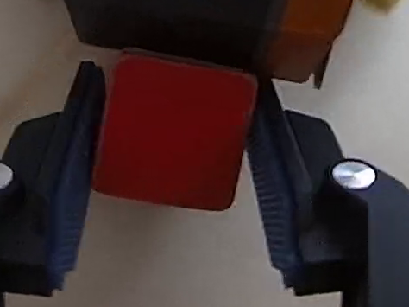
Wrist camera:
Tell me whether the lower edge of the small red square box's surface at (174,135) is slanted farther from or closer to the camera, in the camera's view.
Farther.

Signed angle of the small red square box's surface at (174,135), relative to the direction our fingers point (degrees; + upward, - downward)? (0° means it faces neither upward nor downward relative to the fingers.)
21

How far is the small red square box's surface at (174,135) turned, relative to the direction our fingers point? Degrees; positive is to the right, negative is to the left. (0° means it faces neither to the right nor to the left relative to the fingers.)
-1

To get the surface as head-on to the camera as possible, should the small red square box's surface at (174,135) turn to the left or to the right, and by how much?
0 deg.

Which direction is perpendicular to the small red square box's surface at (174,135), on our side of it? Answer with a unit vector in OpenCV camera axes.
x=0.06, y=0.29, z=-0.96

